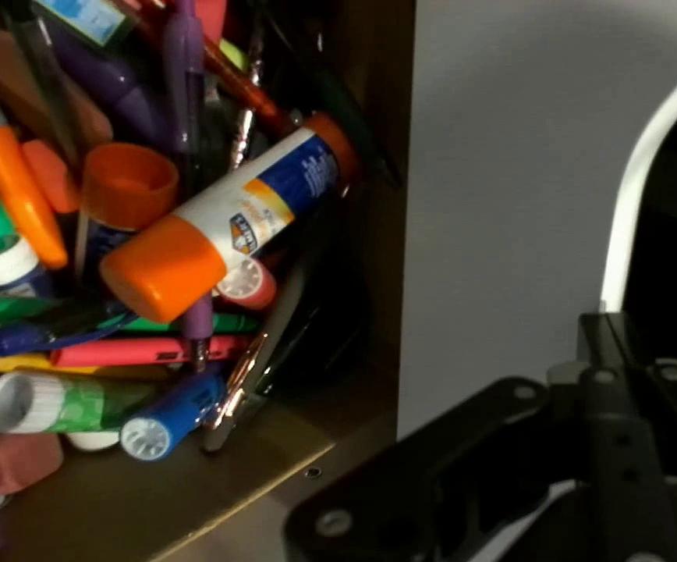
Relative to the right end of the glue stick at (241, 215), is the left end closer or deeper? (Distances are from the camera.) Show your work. Ends: left (122, 301); right (347, 138)
Axis, right to left (right, down, forward): (-0.64, 0.63, -0.44)
Result: closer
